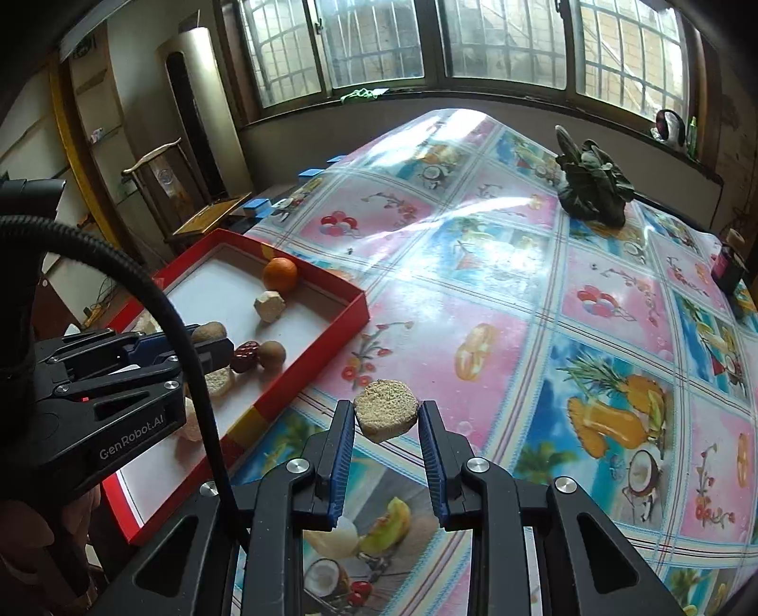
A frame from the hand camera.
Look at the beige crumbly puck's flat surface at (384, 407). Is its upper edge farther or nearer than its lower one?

Farther

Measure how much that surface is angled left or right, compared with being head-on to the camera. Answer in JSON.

{"direction": "left", "degrees": 1}

